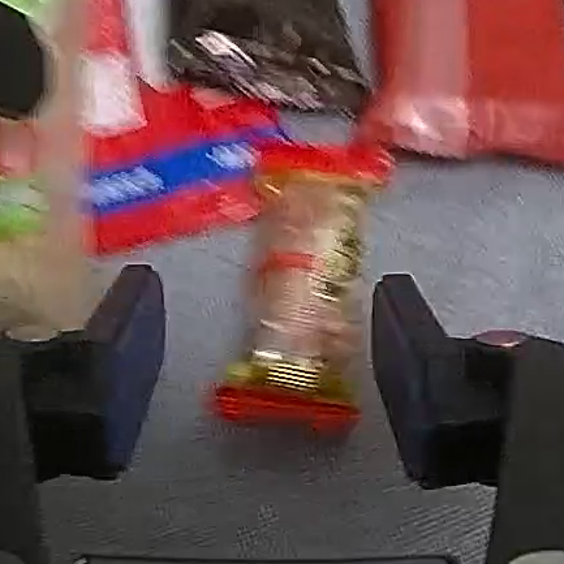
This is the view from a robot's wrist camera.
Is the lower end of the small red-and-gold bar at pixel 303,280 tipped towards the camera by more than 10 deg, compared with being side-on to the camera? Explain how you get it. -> Ends: lower 292,431; upper 313,129
Axis, upper to lower (right, down, forward): x=-0.07, y=0.84, z=-0.53
Result: Yes.
